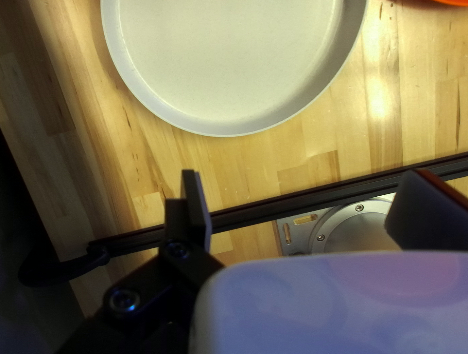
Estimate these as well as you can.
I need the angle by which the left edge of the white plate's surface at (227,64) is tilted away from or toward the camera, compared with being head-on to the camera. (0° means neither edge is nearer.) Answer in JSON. {"direction": "toward", "degrees": 11}
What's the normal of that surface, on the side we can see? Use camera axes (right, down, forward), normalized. (0.20, 0.31, -0.93)
